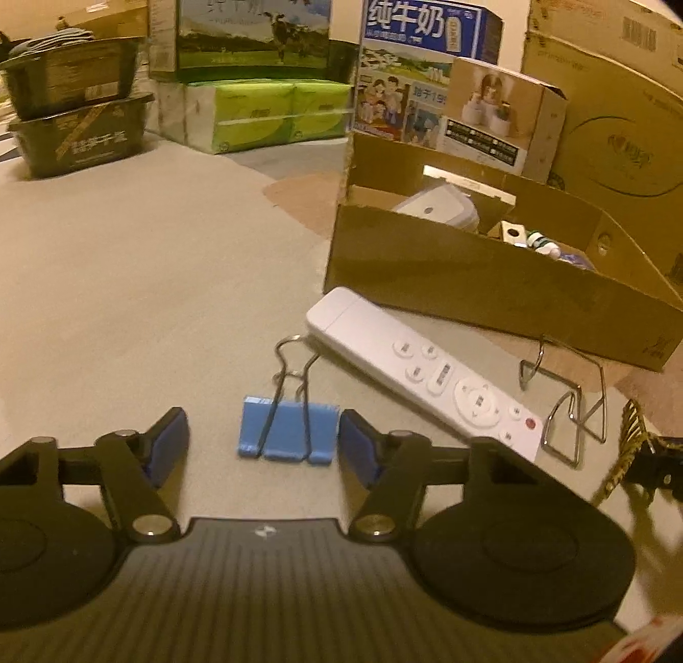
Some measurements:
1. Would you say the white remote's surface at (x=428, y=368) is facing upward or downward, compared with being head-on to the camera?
upward
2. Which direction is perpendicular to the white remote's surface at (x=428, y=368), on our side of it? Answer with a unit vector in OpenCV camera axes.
x=0.23, y=-0.65, z=-0.72
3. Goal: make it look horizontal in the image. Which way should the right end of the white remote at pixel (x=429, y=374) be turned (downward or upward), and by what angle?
turn it upward by 32°
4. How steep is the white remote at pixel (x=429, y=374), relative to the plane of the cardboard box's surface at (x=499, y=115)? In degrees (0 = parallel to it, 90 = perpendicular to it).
20°
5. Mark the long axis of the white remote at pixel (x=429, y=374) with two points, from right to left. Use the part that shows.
(x=542, y=446) and (x=311, y=305)
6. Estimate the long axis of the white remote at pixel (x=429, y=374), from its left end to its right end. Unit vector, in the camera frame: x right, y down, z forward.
x=0.85, y=0.50, z=-0.18
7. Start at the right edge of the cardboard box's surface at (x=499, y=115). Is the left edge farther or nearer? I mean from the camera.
farther
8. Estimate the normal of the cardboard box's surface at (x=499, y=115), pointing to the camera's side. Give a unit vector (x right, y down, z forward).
x=-0.73, y=0.35, z=-0.59
